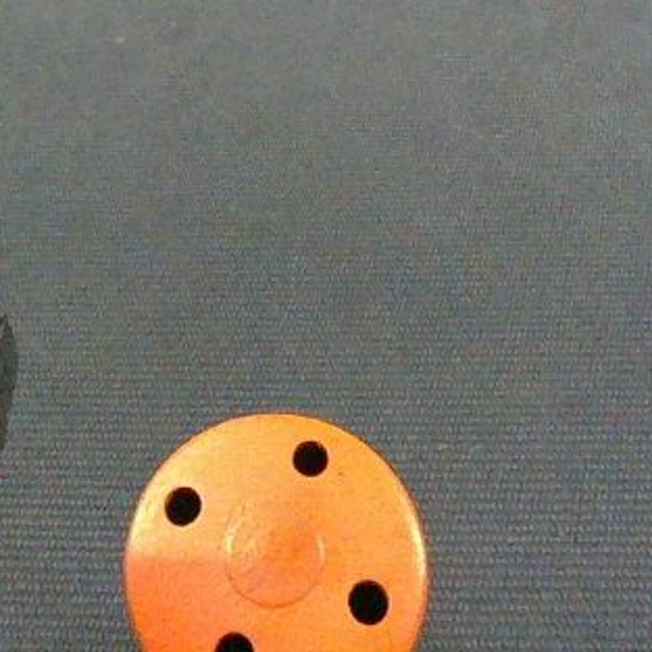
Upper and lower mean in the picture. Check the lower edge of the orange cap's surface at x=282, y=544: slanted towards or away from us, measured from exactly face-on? Towards.
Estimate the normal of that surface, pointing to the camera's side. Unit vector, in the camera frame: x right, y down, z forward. x=0.02, y=-0.49, z=-0.87
